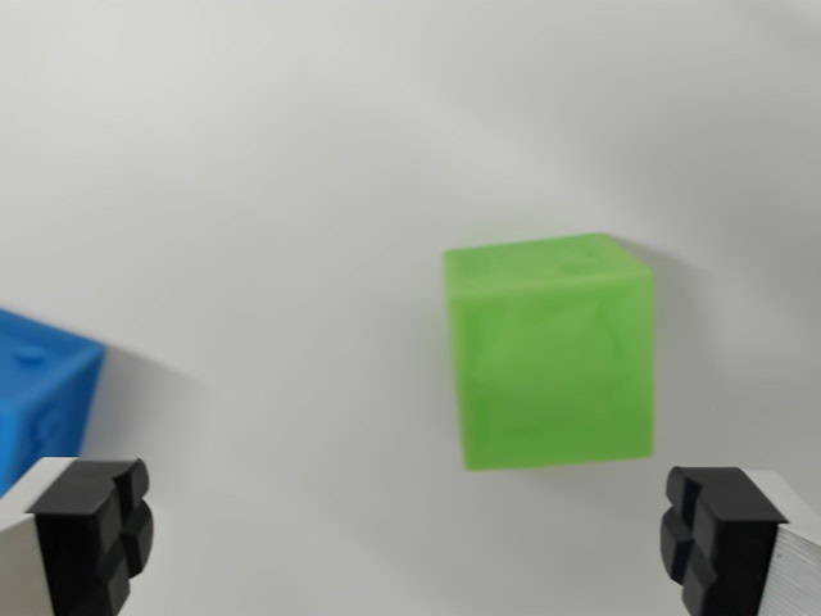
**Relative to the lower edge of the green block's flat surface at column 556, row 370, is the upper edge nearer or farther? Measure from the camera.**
nearer

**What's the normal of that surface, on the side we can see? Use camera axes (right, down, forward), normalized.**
[-0.02, 0.27, -0.96]

